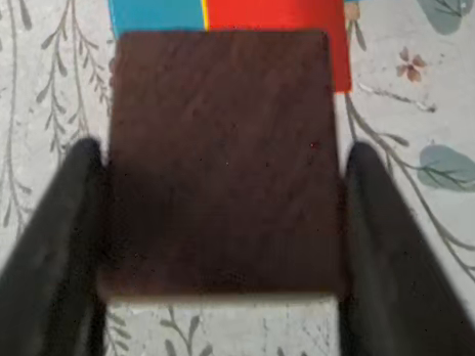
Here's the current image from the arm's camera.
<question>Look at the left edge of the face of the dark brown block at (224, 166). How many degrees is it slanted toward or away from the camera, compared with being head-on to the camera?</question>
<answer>Away by 1°</answer>
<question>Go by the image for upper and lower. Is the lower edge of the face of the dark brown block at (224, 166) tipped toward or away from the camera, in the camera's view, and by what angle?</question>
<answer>Away by 1°</answer>
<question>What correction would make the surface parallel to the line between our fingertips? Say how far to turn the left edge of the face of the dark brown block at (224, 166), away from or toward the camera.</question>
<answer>Turn it toward the camera by 1°</answer>
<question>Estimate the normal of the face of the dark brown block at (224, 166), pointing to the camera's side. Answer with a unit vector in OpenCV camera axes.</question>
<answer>x=0.00, y=0.03, z=-1.00</answer>
